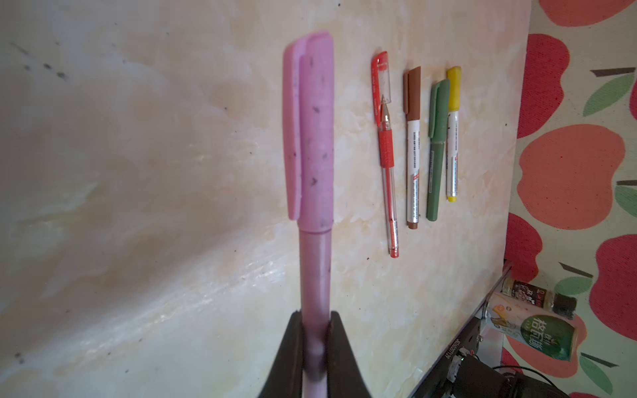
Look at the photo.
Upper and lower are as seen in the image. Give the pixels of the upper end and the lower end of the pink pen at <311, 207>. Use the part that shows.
<303, 32> and <320, 397>
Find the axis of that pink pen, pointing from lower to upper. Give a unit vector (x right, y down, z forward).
(-0.04, -0.97, -0.25)
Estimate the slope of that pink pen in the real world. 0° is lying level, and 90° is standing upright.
1 degree.
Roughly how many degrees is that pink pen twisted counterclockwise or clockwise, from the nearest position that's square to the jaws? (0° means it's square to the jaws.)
3 degrees CCW.
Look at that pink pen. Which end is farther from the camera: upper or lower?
Lower.
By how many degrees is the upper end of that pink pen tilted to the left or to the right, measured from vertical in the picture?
3 degrees left.
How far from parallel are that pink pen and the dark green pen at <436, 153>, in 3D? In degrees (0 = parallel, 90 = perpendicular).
1 degree.
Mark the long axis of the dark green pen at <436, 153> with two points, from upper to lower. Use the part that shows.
<441, 80> and <432, 221>
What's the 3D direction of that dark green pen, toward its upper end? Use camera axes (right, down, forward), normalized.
(-0.05, -0.97, -0.24)
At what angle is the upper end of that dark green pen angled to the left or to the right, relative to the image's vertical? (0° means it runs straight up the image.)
4 degrees right.
